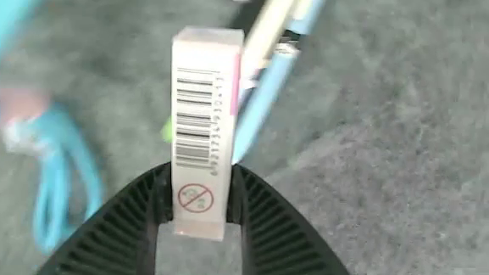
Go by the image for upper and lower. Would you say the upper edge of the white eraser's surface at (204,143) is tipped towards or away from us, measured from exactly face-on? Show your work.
Normal (right, down, forward): x=-0.05, y=0.53, z=-0.85
Result: towards us
